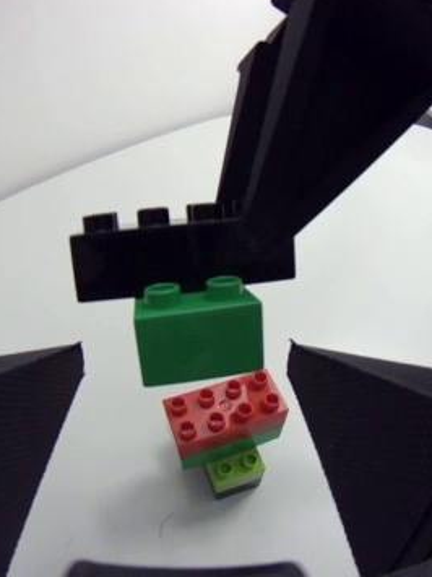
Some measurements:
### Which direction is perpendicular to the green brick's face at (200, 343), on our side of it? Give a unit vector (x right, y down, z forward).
x=0.16, y=0.25, z=-0.96

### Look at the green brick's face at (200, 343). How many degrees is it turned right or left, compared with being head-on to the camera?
7° right

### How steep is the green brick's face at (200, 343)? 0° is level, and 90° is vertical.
62°

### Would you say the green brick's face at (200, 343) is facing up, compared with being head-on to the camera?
No

